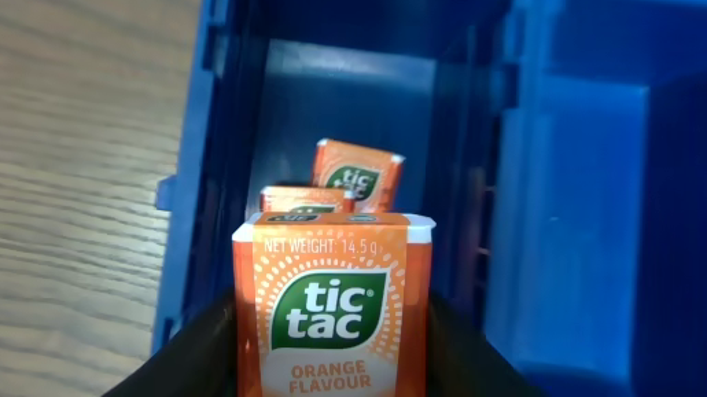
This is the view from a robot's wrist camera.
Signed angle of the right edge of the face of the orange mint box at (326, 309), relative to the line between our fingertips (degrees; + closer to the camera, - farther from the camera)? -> -3
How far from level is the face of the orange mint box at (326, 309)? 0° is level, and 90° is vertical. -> 12°
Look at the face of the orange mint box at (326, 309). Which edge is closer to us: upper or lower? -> the upper edge
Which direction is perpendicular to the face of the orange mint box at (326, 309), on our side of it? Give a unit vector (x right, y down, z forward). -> x=0.05, y=0.22, z=-0.97
